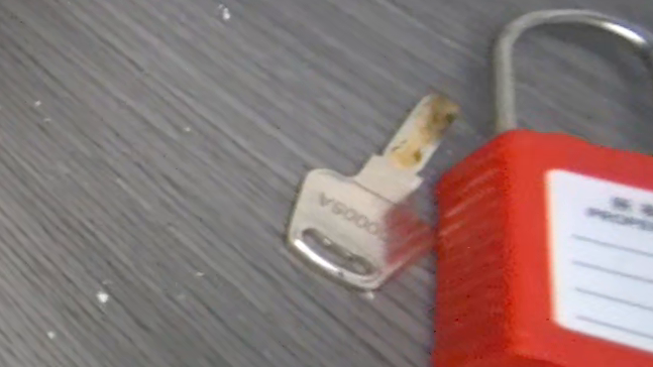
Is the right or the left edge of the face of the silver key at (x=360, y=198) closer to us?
left
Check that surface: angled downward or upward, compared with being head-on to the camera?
up
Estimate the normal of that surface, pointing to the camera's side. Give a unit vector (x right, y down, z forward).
x=0.44, y=-0.50, z=-0.75
